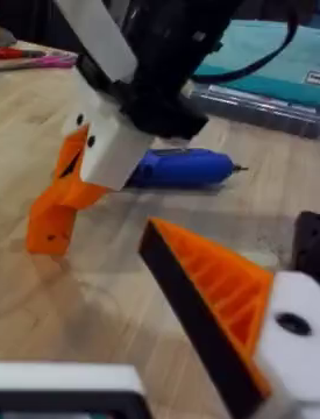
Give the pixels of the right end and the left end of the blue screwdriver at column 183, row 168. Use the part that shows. column 246, row 169 and column 127, row 168
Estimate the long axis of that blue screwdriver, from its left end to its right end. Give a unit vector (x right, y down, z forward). (0.92, 0.01, 0.40)
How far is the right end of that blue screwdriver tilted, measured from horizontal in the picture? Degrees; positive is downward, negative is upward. 0
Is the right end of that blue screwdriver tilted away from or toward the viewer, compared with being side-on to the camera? Away.
